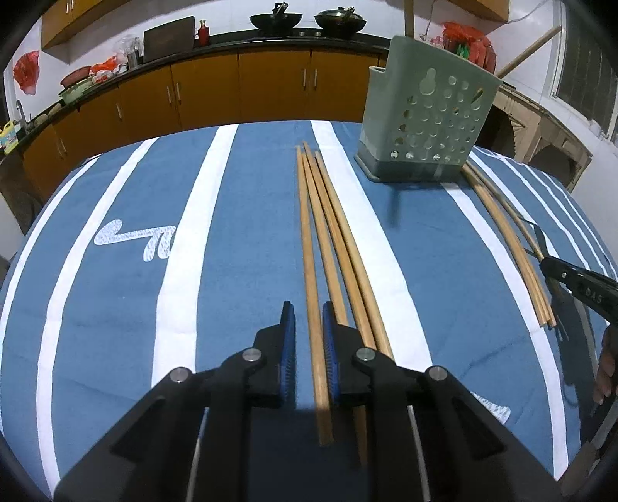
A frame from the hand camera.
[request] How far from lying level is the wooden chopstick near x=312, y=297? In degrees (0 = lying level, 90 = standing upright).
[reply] 1°
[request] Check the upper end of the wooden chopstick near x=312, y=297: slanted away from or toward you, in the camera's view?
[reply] Away from me
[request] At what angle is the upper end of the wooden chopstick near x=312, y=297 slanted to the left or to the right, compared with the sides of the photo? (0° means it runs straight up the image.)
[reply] 5° to the left
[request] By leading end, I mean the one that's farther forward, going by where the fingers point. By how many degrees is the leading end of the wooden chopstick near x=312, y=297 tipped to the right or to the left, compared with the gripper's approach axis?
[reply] 5° to the left
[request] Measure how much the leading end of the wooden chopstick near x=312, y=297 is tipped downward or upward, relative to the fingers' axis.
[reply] 36° upward
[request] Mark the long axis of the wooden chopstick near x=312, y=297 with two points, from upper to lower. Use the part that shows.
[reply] x=298, y=146 and x=325, y=445
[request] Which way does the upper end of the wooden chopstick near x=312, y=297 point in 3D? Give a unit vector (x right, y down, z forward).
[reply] [-0.07, -0.77, 0.63]
